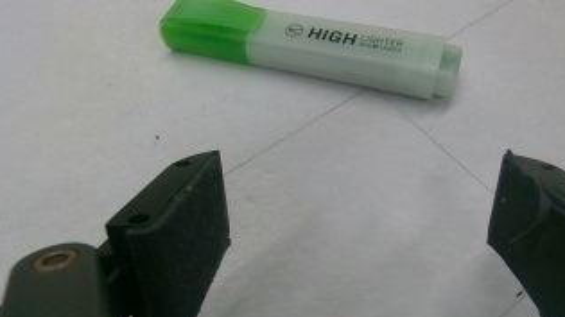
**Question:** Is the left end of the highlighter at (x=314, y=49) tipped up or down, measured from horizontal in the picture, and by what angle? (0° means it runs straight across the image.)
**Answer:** 8 degrees up

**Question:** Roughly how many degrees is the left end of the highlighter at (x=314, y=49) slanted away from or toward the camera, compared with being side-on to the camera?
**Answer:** 19 degrees away from the camera

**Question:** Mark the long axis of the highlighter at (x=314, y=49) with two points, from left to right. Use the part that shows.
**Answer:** (x=160, y=27) and (x=458, y=71)

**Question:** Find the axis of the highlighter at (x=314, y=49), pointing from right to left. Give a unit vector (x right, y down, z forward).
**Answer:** x=-0.93, y=-0.18, z=0.32

